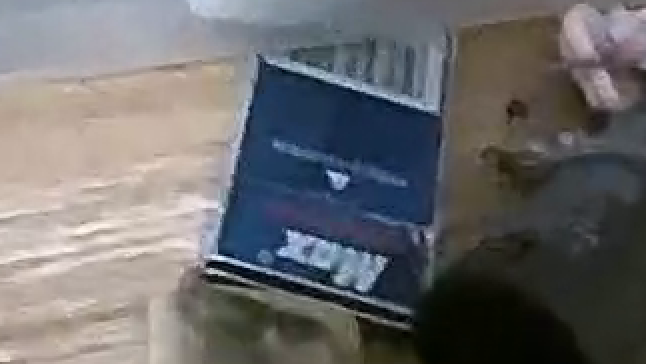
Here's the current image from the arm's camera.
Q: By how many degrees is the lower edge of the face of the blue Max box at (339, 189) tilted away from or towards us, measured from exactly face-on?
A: 34 degrees towards us
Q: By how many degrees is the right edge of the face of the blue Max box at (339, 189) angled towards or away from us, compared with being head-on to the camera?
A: 20 degrees away from us
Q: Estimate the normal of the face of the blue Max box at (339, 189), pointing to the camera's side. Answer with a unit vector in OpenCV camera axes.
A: [0.27, -0.54, -0.79]
